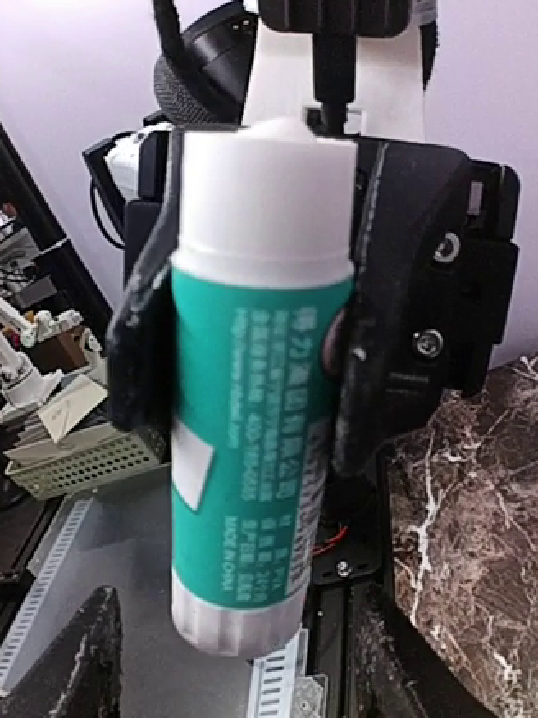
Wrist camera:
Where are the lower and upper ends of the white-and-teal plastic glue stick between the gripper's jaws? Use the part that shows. <237, 656> and <270, 118>
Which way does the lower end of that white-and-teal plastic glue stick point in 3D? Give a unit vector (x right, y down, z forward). (-0.06, 0.91, 0.40)
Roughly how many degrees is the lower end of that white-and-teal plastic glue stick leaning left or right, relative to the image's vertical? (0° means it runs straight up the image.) 3 deg left.
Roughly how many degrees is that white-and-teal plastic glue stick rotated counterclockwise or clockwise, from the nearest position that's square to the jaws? 3 deg clockwise.
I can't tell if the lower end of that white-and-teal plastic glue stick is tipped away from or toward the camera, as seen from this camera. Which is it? Away from the camera.
